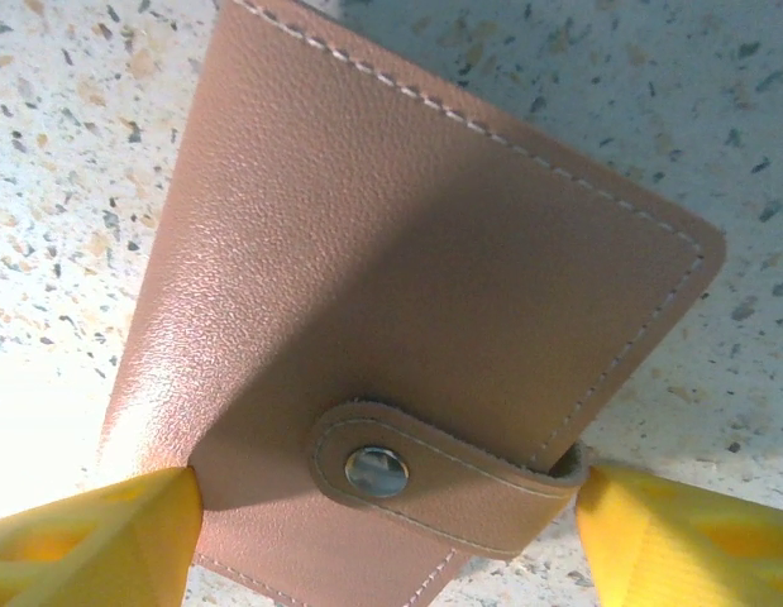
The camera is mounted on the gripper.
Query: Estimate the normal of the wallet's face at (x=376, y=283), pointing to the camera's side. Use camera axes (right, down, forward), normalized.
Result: x=-0.13, y=0.38, z=-0.92
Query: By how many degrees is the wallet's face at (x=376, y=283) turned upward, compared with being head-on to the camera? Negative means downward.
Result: -21
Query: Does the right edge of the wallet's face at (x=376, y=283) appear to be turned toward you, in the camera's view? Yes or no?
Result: yes
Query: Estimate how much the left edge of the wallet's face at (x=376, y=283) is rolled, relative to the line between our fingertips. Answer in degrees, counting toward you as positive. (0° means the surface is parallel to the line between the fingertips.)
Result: -8
